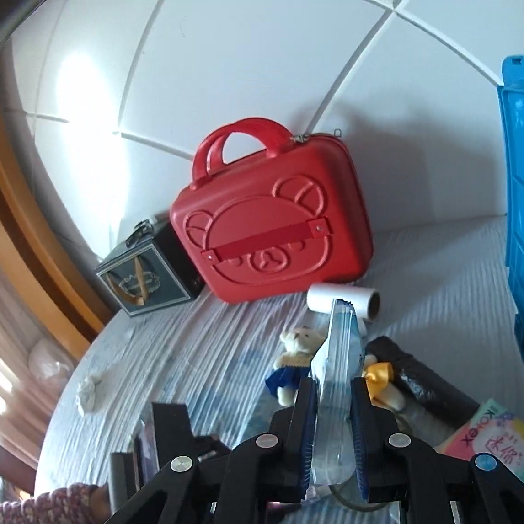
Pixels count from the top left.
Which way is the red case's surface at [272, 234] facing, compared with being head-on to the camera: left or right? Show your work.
Normal (right, down, forward): (-0.28, 0.55, -0.78)
Result: Left
